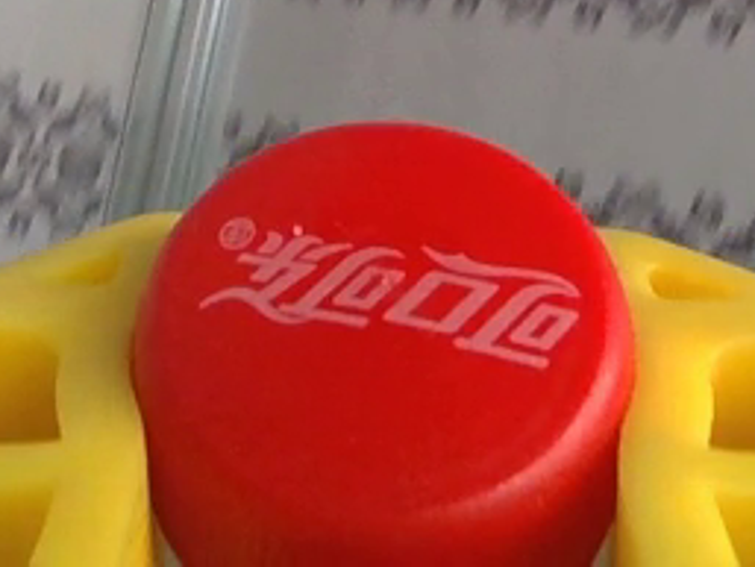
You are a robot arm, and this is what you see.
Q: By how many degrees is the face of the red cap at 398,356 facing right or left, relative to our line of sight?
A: Right by 1 degree
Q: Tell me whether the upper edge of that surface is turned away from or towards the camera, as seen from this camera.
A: Away
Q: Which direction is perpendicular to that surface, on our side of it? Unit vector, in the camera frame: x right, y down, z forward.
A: x=0.00, y=-0.44, z=-0.90
